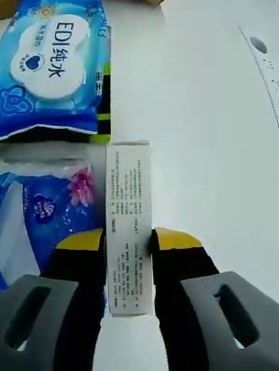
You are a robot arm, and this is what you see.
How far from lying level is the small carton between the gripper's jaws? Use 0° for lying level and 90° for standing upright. 16 degrees
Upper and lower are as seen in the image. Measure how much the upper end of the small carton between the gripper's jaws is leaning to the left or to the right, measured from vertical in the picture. 3 degrees left
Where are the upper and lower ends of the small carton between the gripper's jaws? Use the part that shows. x=124, y=143 and x=135, y=315
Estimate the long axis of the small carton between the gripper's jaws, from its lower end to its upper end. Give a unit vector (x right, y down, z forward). (-0.08, -0.94, 0.32)
